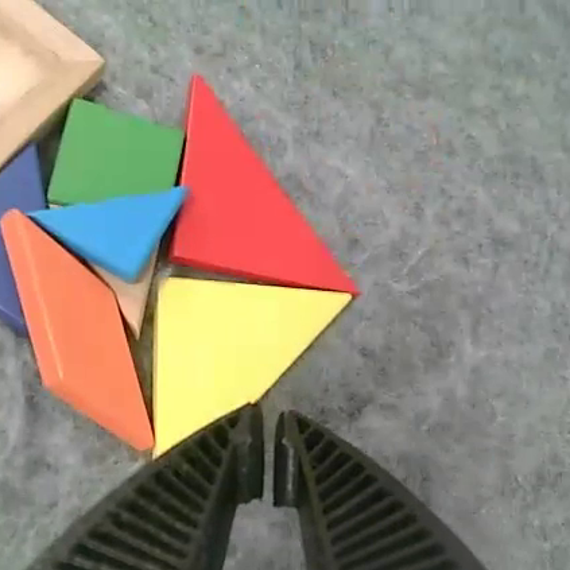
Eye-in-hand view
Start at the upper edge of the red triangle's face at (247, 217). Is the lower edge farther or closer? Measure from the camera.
closer
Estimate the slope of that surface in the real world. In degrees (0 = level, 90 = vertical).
2 deg
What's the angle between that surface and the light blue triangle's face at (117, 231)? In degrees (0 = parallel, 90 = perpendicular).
1 deg
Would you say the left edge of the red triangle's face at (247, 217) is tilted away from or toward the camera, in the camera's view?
toward
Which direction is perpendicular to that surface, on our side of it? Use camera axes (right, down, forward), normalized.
[0.34, -0.23, -0.91]
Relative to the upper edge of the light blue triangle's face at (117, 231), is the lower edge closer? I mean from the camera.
yes
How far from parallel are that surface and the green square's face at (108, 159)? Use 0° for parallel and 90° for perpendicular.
2 deg
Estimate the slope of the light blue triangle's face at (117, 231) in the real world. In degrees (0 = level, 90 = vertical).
1 deg
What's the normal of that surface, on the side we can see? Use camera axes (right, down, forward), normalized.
[0.32, -0.25, -0.91]
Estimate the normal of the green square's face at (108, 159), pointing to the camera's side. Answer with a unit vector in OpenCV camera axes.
[0.36, -0.26, -0.90]
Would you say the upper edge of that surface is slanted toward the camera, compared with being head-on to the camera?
no
